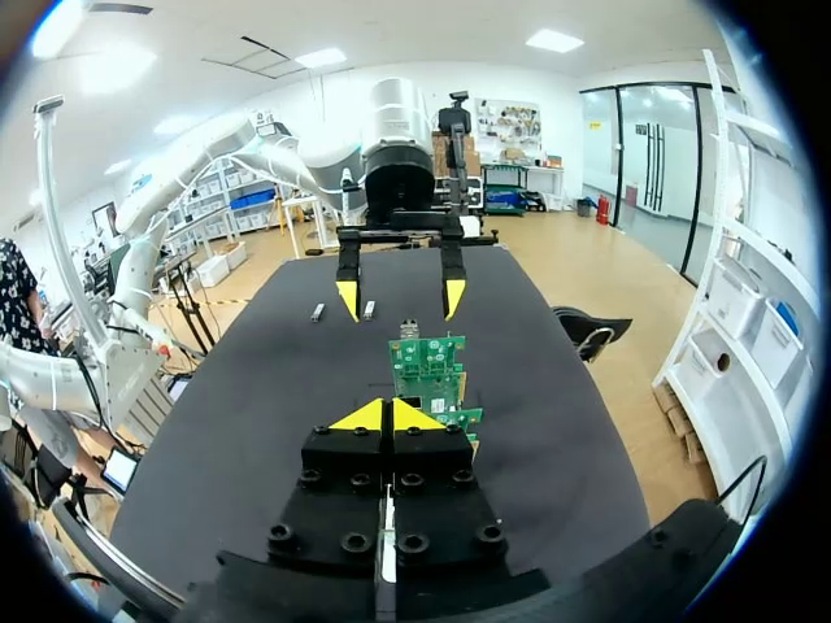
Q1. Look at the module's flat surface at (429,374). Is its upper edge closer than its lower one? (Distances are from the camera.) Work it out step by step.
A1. Normal (right, down, forward): (0.05, 0.53, -0.84)
Result: yes

